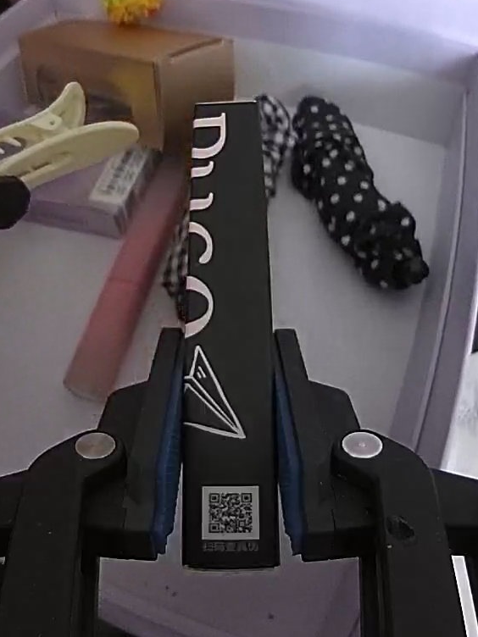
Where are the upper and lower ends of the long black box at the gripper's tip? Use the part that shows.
(227, 101) and (228, 569)

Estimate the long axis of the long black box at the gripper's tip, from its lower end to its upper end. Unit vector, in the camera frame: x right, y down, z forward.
(-0.01, -0.90, 0.43)

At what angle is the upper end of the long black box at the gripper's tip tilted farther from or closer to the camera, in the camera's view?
29 deg farther from the camera

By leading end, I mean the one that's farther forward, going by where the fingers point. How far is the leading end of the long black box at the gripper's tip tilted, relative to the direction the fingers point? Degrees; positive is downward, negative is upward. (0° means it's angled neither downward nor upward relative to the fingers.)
-38

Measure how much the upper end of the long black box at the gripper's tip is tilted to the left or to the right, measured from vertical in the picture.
0 deg

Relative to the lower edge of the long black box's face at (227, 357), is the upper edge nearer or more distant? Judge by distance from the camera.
more distant

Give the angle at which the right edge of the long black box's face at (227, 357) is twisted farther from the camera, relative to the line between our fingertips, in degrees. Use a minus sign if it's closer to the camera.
-2

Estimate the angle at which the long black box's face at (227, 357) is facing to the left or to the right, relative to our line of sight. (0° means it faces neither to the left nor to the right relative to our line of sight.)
2 deg to the left

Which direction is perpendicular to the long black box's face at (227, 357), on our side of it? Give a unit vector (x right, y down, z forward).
(-0.02, -0.43, -0.90)

